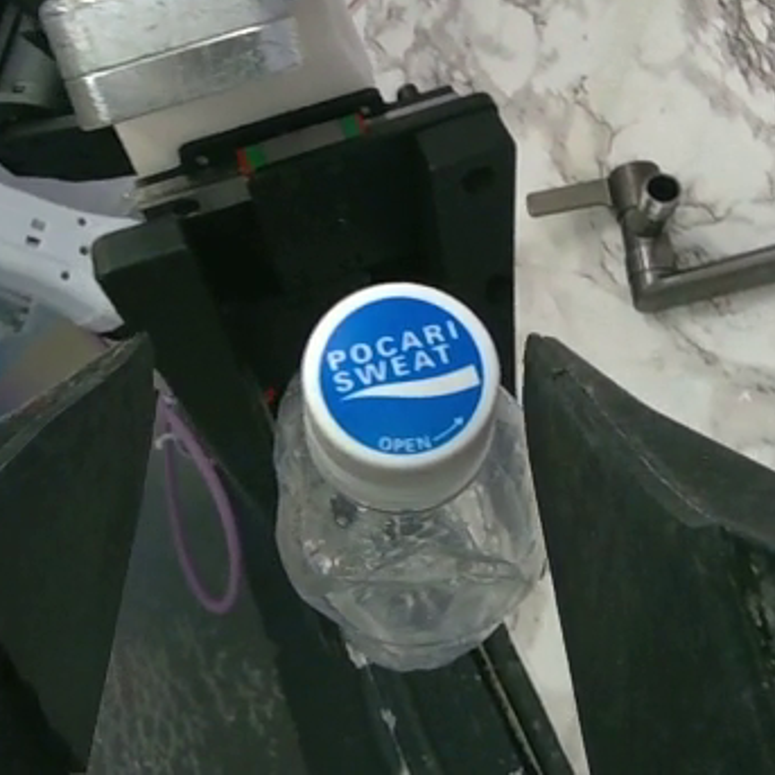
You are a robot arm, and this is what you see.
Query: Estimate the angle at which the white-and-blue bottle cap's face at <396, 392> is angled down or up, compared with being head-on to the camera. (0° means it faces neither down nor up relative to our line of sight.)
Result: 15° up
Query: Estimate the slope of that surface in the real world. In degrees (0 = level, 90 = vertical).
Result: 36°
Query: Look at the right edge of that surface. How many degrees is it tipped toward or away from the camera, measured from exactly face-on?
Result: 2° away
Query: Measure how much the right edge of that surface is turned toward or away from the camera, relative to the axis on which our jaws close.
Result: 1° away
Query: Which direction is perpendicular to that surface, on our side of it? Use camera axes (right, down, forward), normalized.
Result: x=0.02, y=-0.26, z=-0.97
